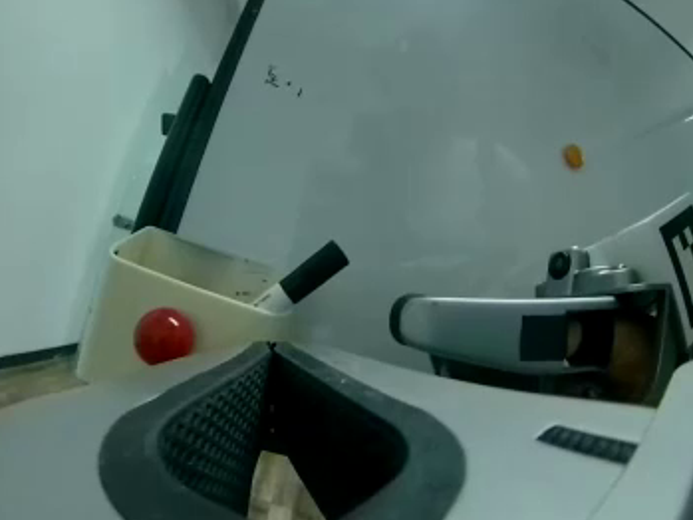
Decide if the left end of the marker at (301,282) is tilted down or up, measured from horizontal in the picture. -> Down.
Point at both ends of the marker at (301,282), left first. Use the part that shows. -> (259,313) and (341,251)
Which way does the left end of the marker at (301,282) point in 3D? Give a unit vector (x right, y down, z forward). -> x=-0.76, y=0.60, z=-0.25
